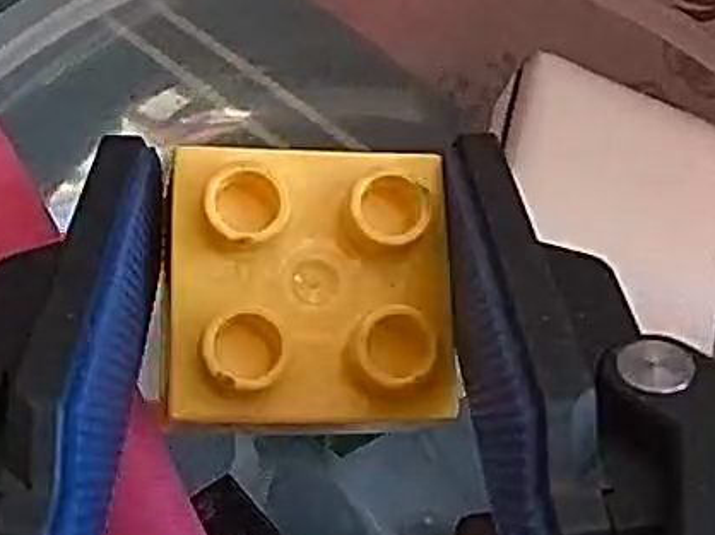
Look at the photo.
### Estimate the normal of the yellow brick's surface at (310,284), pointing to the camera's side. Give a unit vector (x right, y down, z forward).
(0.15, -0.10, -0.98)

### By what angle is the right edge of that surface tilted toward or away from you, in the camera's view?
6 degrees away

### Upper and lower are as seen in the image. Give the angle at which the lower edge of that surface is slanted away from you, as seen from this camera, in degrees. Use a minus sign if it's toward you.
-5

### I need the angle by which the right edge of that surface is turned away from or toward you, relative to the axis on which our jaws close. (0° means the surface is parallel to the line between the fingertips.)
4 degrees away

